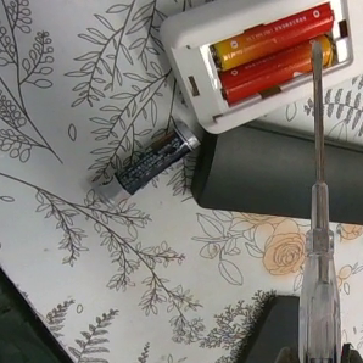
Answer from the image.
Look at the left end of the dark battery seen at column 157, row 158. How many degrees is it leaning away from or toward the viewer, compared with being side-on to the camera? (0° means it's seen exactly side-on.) 5° away from the viewer
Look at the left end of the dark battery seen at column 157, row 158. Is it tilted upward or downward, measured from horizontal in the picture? downward
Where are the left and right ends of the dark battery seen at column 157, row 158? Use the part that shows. column 121, row 186 and column 192, row 131
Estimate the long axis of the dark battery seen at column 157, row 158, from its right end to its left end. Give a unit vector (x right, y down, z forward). x=-0.78, y=0.62, z=0.09
